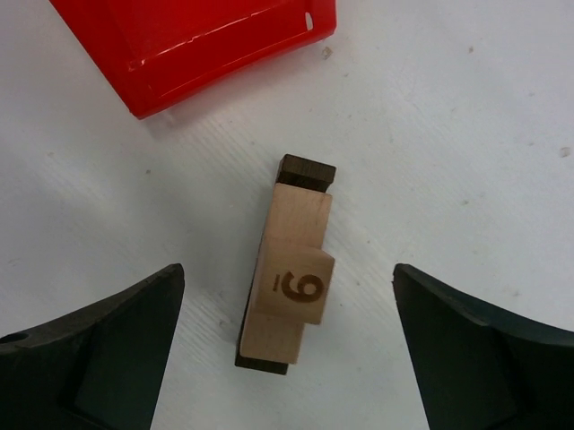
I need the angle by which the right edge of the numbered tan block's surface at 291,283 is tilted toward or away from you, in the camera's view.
5 degrees away from me
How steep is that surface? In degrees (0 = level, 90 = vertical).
2 degrees
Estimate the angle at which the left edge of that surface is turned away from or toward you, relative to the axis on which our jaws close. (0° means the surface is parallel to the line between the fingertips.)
5 degrees toward me
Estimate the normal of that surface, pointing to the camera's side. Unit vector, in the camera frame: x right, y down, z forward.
(0.07, 0.06, -1.00)
